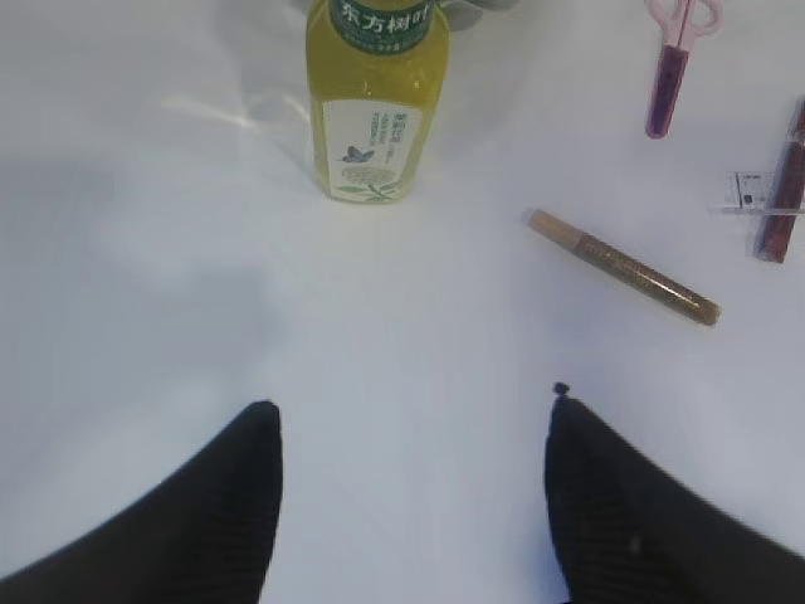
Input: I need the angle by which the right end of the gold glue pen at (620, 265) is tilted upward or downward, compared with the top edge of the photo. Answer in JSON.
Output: {"direction": "down", "degrees": 29}
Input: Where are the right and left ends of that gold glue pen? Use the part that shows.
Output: (717, 320) and (531, 216)
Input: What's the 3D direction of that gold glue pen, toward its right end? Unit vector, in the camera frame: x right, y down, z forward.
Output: (0.87, 0.50, -0.01)
